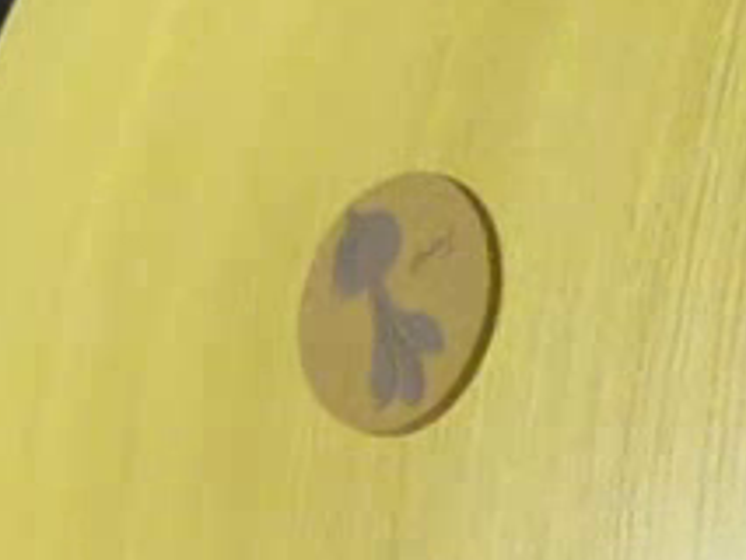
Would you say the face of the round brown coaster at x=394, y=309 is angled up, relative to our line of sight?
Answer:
yes
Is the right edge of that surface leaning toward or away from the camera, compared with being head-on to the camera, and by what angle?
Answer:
toward the camera by 47 degrees
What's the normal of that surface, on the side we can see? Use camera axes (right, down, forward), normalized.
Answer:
[-0.72, -0.28, -0.64]
